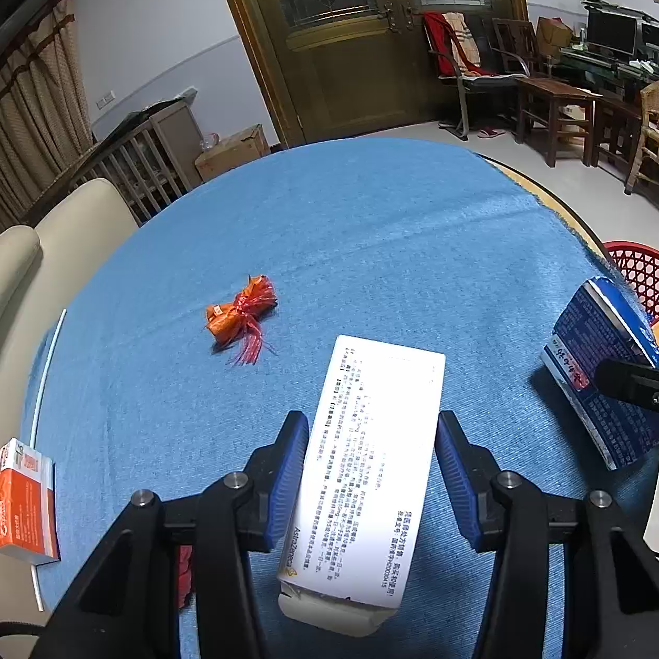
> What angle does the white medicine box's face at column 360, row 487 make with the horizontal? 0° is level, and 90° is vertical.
11°
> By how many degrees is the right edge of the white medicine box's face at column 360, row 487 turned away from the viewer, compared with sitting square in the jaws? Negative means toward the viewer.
-2
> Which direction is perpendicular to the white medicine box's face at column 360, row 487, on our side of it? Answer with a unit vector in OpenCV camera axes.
[-0.12, -0.58, -0.80]
